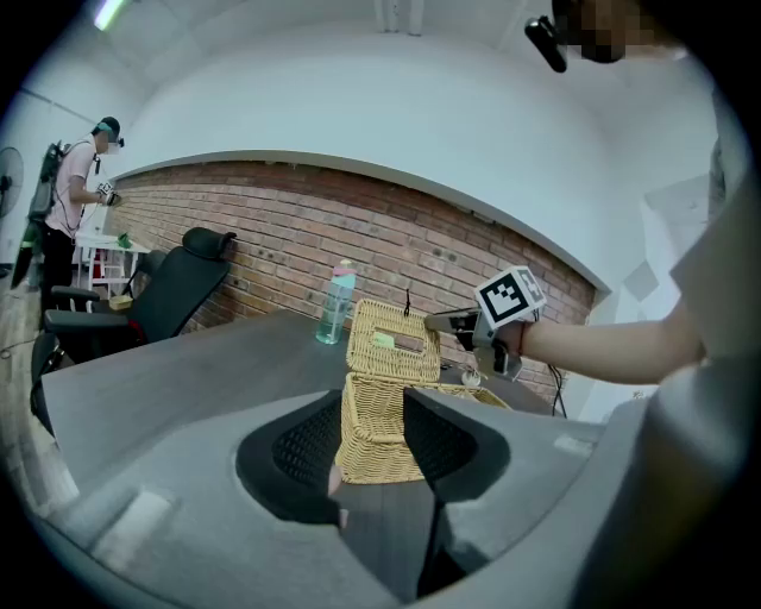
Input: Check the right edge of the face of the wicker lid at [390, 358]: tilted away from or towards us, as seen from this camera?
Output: Away from us
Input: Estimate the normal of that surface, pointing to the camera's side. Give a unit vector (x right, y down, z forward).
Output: [0.27, -0.32, -0.91]
